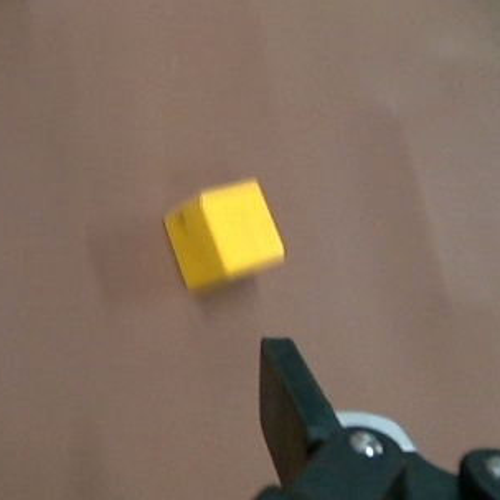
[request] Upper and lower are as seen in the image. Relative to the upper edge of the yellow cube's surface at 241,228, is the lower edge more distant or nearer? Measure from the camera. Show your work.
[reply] Normal (right, down, forward): [0.56, -0.26, -0.79]
Result: Nearer
